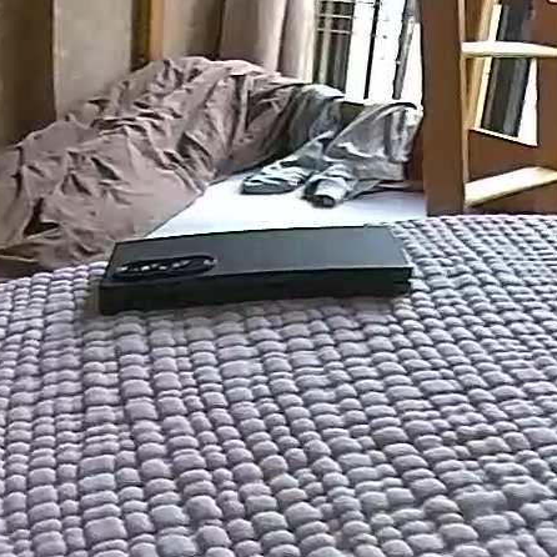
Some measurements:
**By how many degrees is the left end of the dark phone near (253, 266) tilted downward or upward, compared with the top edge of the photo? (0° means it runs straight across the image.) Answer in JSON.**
{"direction": "down", "degrees": 4}

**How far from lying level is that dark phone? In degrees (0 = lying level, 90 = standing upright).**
0°

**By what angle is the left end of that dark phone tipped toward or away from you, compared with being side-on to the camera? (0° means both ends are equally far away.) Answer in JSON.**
{"direction": "toward", "degrees": 4}

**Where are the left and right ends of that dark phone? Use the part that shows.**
(94, 283) and (414, 260)

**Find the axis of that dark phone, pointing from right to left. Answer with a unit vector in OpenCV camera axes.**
x=-0.99, y=0.04, z=-0.09

